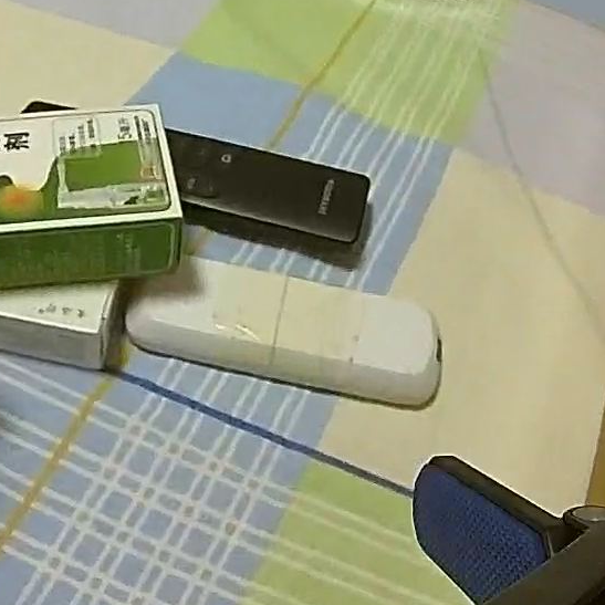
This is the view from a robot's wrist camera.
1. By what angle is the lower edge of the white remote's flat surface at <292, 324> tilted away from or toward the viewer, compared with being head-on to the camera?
33° toward the viewer
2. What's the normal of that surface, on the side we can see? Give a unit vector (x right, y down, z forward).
[0.16, -0.56, -0.81]
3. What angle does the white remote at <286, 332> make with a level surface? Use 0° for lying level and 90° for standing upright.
1°
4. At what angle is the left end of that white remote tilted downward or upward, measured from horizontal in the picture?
12° upward
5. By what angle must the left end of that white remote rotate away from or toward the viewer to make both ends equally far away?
Turn it 2° away from the viewer
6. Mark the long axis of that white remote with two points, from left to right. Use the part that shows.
<130, 297> and <441, 365>
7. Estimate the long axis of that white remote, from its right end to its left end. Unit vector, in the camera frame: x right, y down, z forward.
[-0.98, -0.21, -0.04]
